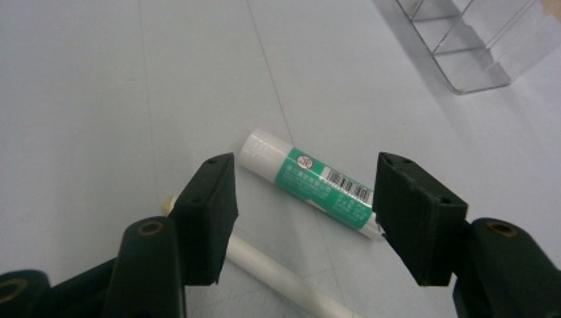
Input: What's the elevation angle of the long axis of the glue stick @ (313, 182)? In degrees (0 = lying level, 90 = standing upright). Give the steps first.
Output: Ends: right (386, 225); left (245, 143)
Axis, left to right (right, down, forward): [0.86, 0.50, -0.15]
Up: [0.09, -0.41, -0.91]
Result: 1 degree.
